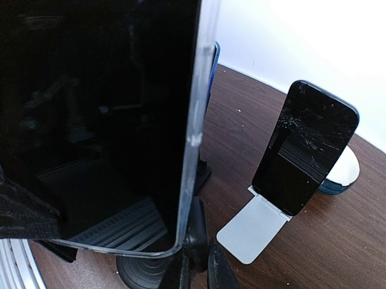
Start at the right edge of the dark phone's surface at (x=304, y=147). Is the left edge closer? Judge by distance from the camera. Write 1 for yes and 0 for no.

0

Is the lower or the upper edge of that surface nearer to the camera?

upper

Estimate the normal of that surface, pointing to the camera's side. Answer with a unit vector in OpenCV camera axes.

[-0.74, 0.34, -0.58]

